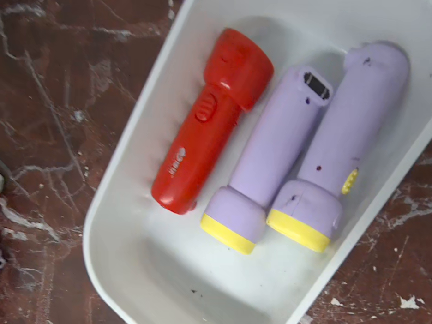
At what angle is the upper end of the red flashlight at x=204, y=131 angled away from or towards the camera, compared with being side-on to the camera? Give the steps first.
Ends: upper x=252, y=41; lower x=163, y=206
Axis, lower to upper (right, down, forward): x=0.54, y=-0.84, z=-0.05
Result: 0 deg
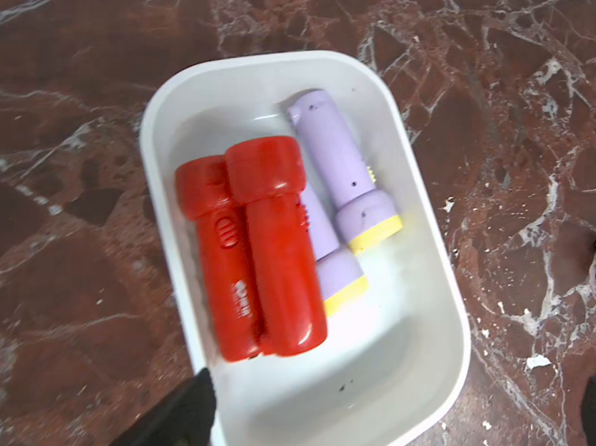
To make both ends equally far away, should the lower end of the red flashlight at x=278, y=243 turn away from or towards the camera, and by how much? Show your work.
Ends: lower x=300, y=353; upper x=258, y=138
Axis, upper to lower (right, down, forward): x=0.21, y=0.98, z=0.04
Result: Turn it towards the camera by 4 deg
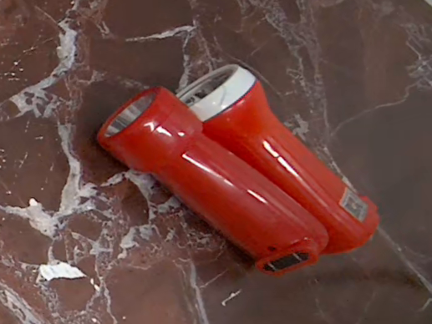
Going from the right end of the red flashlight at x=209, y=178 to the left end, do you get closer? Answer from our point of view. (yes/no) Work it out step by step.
Ends: left x=123, y=106; right x=310, y=264
Axis, right to left (right, down, forward): x=-0.62, y=-0.68, z=-0.39
Result: Yes
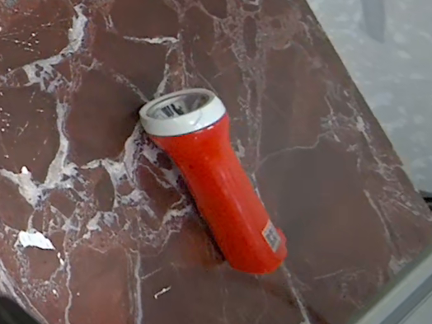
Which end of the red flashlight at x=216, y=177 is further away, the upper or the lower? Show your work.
Ends: upper x=171, y=93; lower x=267, y=273
Axis, lower to upper (right, down, forward): x=-0.31, y=-0.82, z=-0.48
Result: Lower
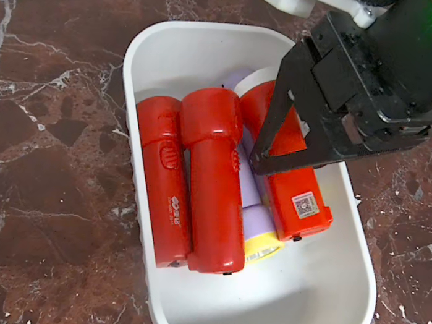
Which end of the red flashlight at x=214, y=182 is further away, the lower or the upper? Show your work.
Ends: upper x=209, y=88; lower x=219, y=273
Axis, lower to upper (right, down, forward): x=-0.07, y=-0.97, z=0.25
Result: Upper
